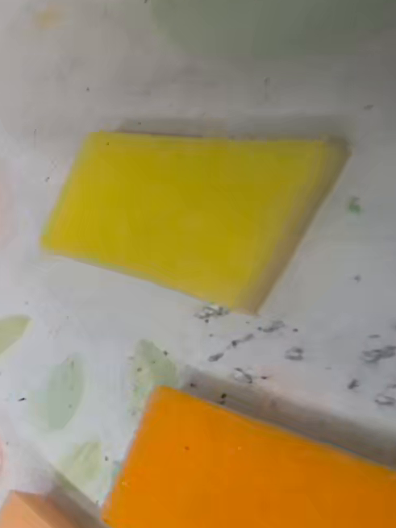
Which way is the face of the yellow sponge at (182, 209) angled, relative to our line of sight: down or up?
up
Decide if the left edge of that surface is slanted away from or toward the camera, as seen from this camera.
away from the camera
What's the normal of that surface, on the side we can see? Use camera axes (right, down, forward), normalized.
(-0.47, -0.22, -0.86)
